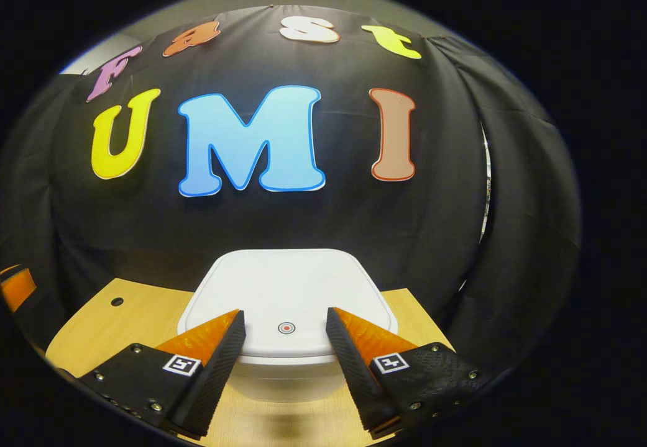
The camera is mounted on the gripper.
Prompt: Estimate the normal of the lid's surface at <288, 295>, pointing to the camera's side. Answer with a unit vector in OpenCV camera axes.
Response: x=0.05, y=-0.95, z=-0.30

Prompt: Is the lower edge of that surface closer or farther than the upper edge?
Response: Closer

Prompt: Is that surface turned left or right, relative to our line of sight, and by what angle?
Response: 0°

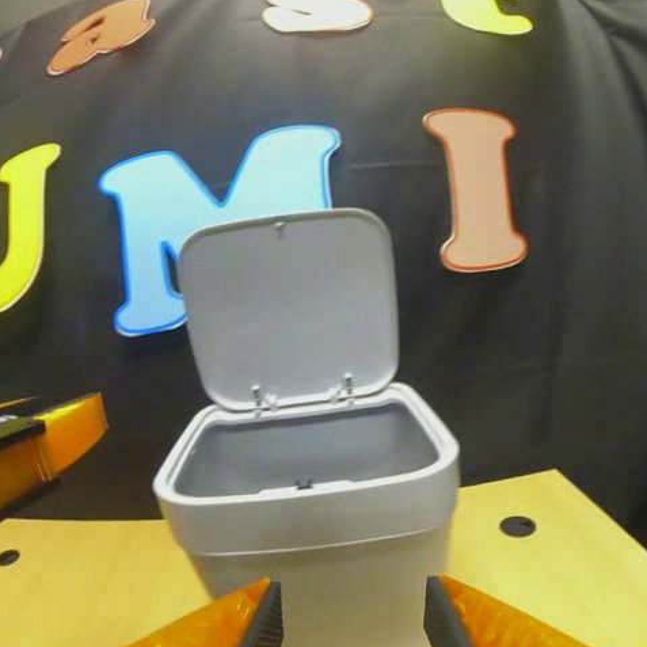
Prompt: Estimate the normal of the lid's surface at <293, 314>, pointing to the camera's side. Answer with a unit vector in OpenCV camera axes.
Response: x=0.04, y=0.18, z=-0.98

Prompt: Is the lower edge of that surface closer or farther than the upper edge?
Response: Farther

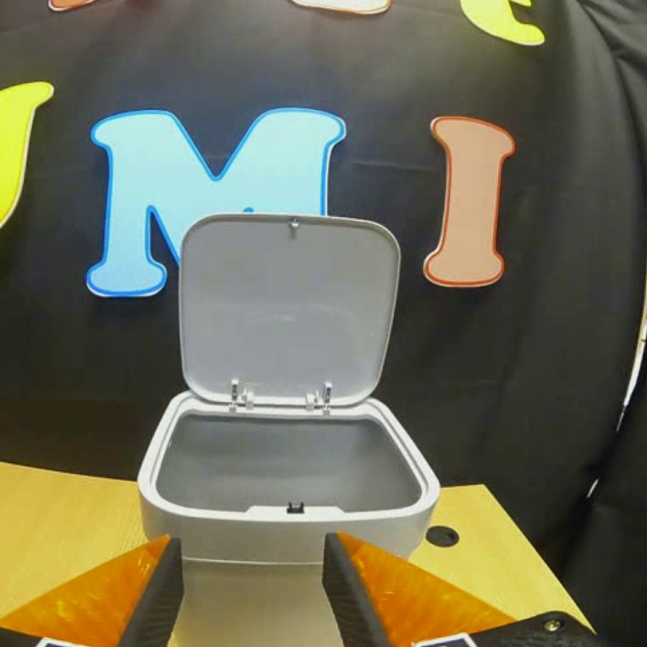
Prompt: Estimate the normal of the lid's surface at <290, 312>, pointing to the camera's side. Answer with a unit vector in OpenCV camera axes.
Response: x=0.13, y=0.28, z=-0.95

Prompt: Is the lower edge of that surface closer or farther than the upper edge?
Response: Farther

